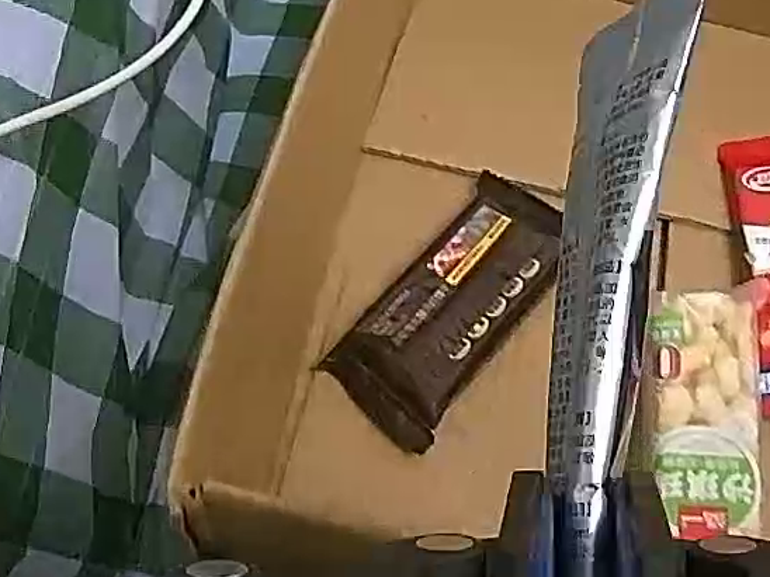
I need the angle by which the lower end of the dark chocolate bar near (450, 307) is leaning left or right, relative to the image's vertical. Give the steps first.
Ends: lower (362, 421); upper (540, 193)
Result: Left by 38 deg.

